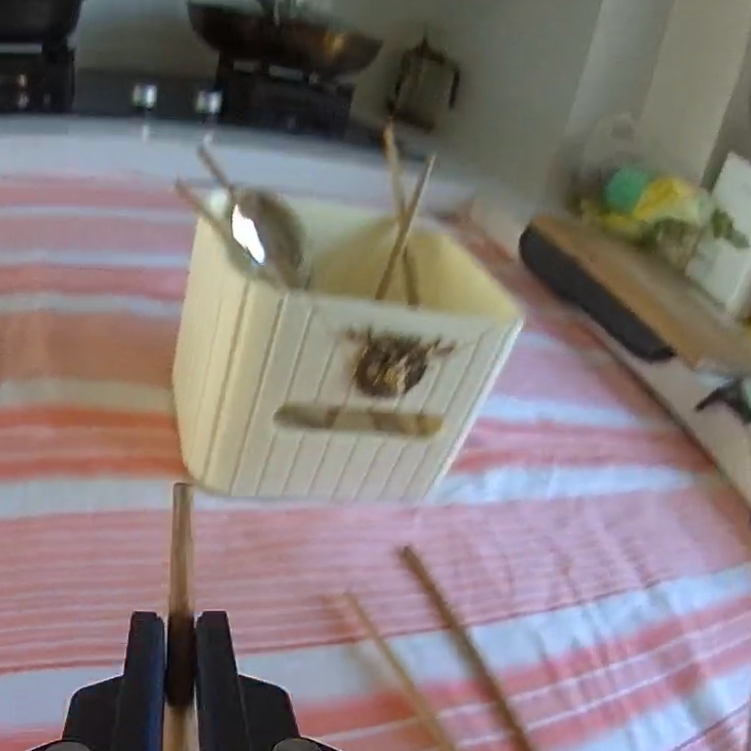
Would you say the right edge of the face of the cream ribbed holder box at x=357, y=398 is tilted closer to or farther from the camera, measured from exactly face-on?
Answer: Farther
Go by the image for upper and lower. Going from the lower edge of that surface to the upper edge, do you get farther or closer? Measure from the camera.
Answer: Closer
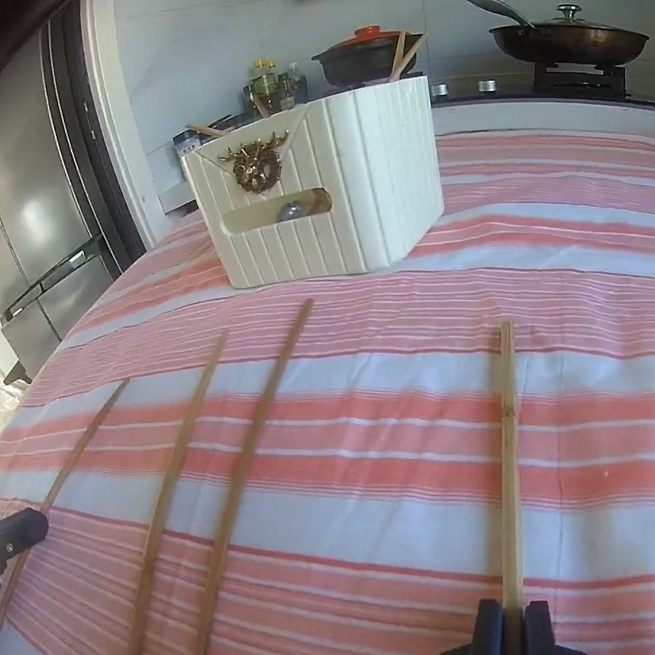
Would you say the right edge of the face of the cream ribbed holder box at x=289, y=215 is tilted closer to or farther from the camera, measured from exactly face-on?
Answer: Closer
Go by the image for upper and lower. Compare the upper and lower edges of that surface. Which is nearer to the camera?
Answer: Upper
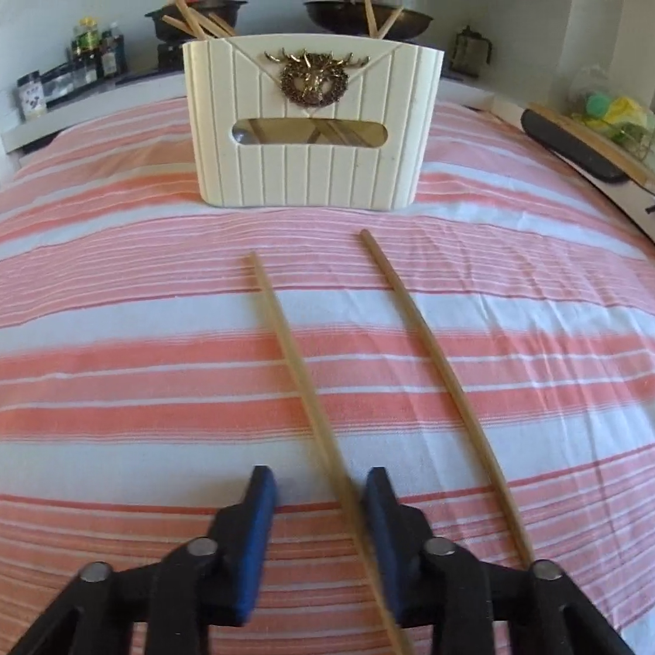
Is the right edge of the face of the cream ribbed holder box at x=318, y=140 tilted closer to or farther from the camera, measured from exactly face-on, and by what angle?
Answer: Farther by 1°
